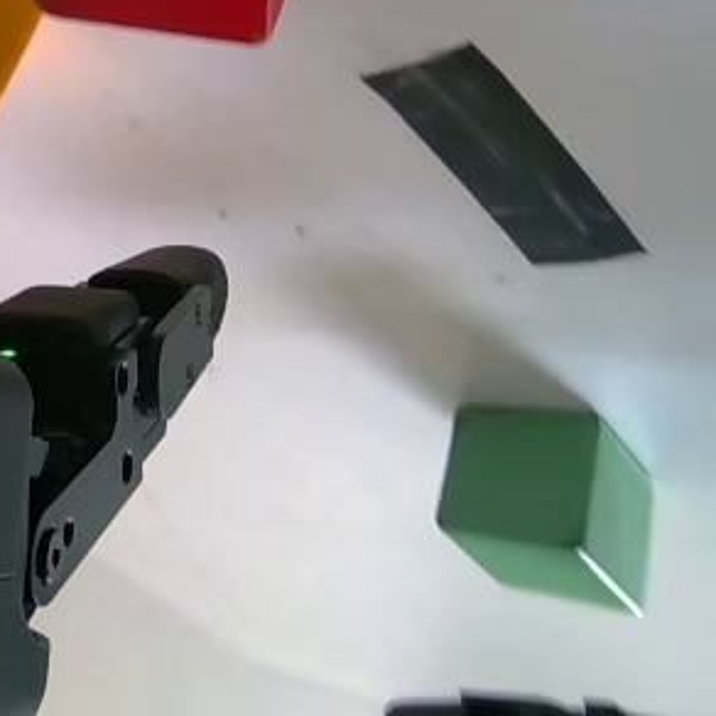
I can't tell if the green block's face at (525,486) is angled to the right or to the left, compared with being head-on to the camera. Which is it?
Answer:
Left.
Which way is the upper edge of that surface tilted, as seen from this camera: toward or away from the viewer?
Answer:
Away.
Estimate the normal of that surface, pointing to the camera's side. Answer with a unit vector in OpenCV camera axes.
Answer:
[-0.40, -0.39, -0.83]
